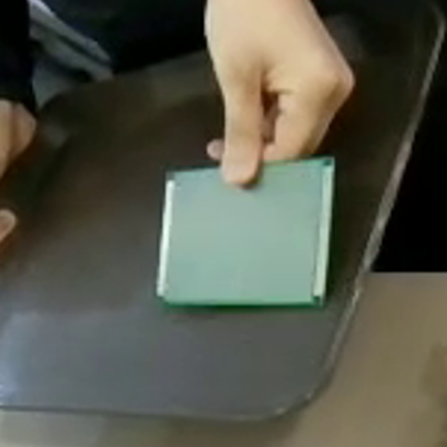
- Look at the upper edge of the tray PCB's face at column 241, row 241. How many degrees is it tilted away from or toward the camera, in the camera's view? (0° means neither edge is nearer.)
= away from the camera by 6 deg
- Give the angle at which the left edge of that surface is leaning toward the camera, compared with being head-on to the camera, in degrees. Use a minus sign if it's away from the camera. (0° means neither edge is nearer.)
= -30
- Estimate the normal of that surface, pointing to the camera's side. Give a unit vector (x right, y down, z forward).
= x=-0.51, y=-0.11, z=-0.85
